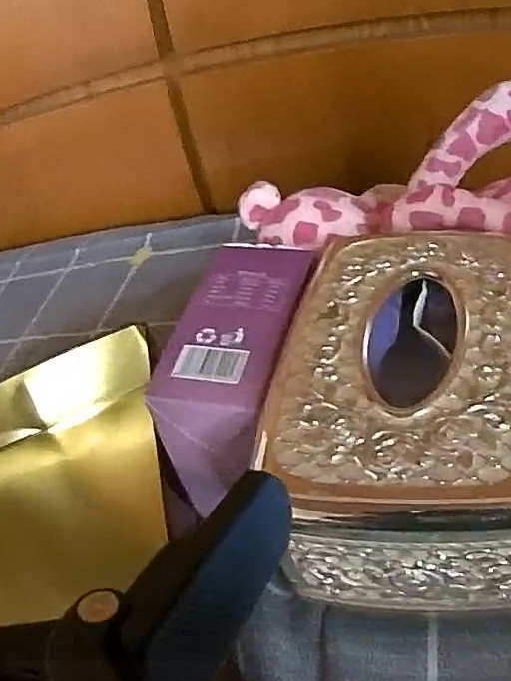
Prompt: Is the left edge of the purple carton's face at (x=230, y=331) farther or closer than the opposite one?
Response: farther

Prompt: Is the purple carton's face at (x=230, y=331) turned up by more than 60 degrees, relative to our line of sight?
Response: no

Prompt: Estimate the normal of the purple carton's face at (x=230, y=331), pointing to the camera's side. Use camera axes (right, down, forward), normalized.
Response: [-0.16, -0.72, -0.68]

